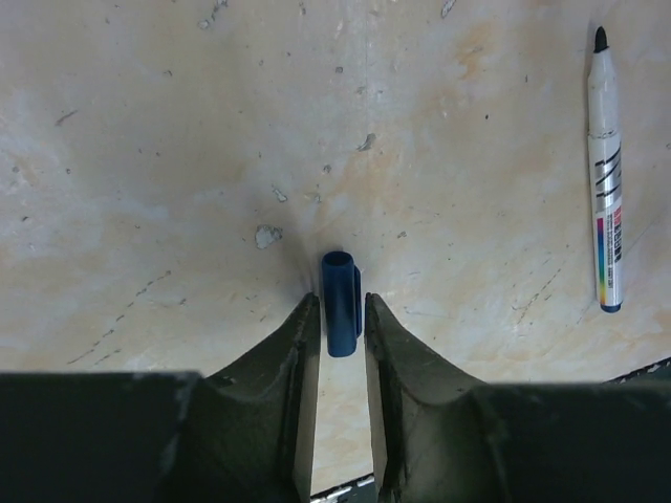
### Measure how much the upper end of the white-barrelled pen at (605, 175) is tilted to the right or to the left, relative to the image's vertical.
2° left.

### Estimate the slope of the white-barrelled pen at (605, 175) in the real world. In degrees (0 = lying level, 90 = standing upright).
4°.

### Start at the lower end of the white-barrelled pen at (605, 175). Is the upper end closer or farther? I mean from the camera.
Closer.

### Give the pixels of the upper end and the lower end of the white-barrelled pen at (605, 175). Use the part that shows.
(599, 27) and (610, 311)

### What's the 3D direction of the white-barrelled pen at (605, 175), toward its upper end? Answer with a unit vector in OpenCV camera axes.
(-0.38, -0.77, -0.51)

